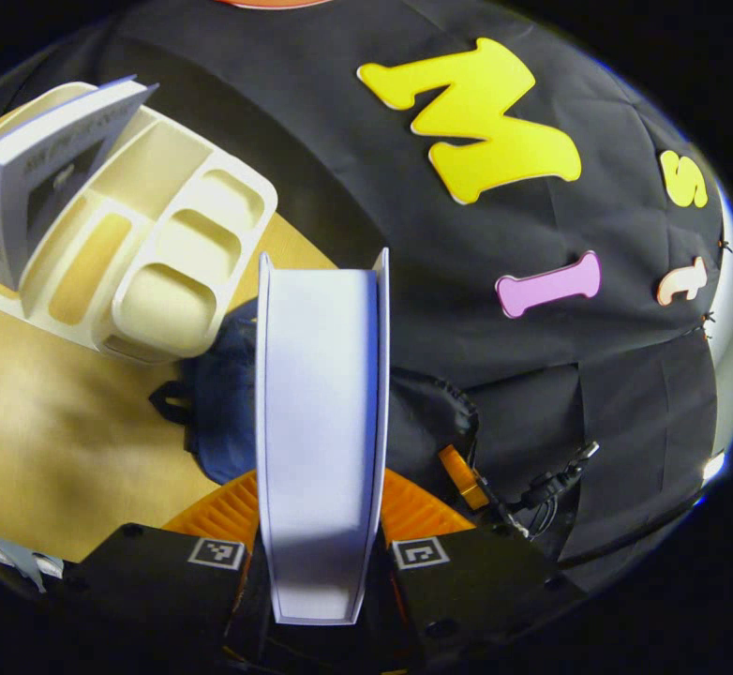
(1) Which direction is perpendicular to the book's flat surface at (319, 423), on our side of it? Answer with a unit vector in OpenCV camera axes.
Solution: [0.17, -0.12, -0.98]
